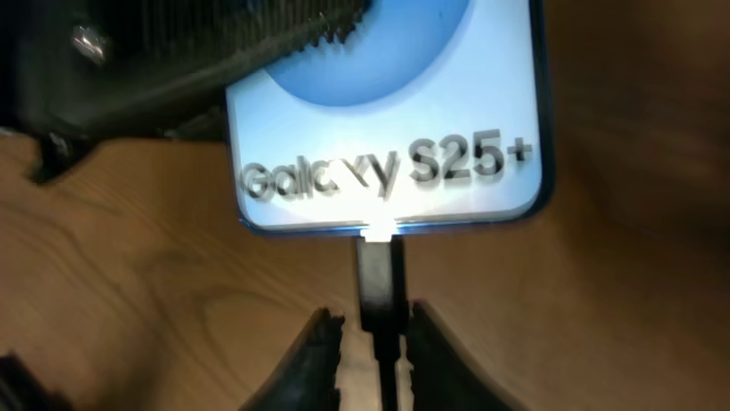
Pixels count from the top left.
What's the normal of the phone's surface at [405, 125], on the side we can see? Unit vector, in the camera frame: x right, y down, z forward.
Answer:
(-0.34, 0.08, -0.94)
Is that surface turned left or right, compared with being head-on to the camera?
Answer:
left
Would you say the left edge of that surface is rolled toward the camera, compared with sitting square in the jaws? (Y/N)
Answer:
N
